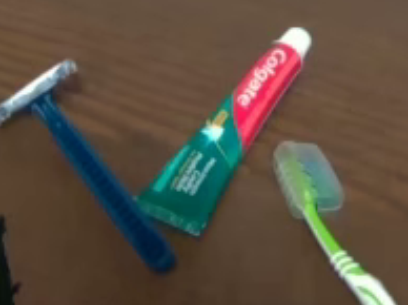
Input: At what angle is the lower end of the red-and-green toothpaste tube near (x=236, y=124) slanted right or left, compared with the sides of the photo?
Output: 37 degrees left
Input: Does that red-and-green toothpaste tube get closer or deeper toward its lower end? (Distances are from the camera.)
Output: closer
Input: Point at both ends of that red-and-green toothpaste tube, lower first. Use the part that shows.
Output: (x=162, y=224) and (x=305, y=31)
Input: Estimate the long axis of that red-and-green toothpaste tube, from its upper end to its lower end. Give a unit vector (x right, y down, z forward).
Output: (-0.51, 0.67, -0.55)
